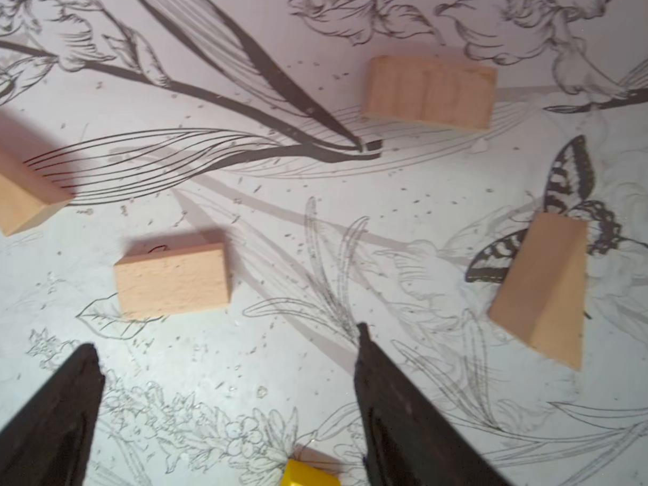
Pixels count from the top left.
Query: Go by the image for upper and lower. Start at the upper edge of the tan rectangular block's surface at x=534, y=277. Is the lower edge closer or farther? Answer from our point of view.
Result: closer
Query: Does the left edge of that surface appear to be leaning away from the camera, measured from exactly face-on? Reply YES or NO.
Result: YES
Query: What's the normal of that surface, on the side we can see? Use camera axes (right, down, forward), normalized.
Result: [-0.87, -0.39, -0.30]
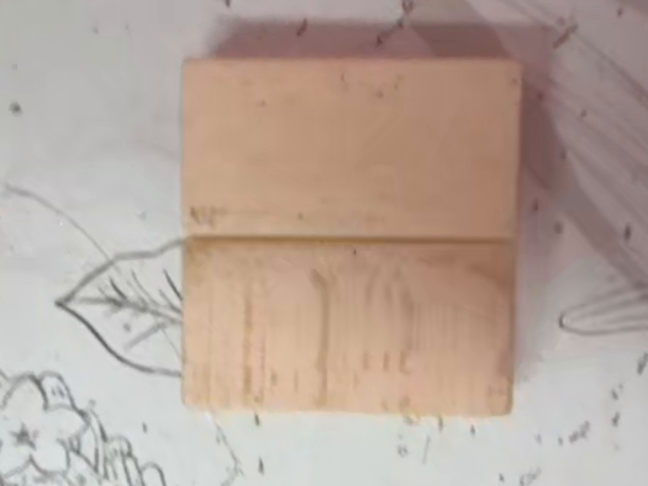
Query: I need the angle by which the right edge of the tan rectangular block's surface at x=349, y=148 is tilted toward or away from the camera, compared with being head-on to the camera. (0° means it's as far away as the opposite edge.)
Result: 4 deg toward the camera
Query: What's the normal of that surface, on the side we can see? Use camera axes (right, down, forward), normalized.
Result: [-0.09, 0.03, -1.00]
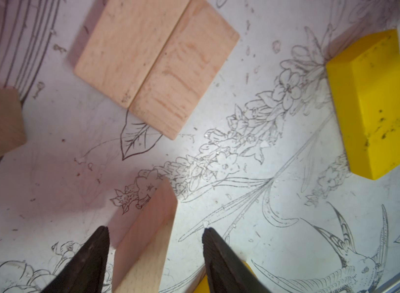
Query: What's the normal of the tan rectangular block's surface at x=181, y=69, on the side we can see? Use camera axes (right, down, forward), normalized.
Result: [0.37, 0.29, -0.88]
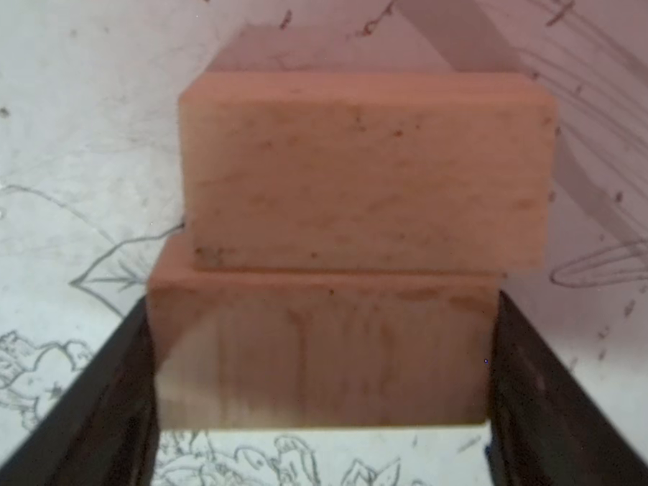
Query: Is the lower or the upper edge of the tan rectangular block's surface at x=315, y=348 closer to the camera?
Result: the upper edge
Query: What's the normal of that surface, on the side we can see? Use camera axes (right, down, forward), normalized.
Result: [-0.01, 0.54, -0.84]
